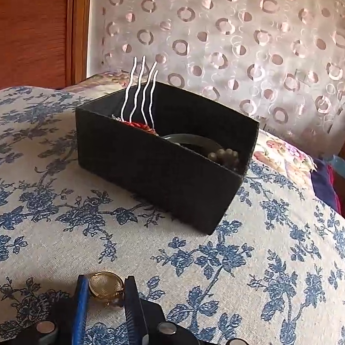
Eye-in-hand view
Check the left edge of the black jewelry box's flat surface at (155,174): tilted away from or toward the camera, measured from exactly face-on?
Away from the camera
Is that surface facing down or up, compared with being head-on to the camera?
Down
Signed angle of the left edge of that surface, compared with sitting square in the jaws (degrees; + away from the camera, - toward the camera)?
37
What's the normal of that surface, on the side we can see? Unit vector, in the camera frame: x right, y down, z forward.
[-0.41, 0.46, -0.78]
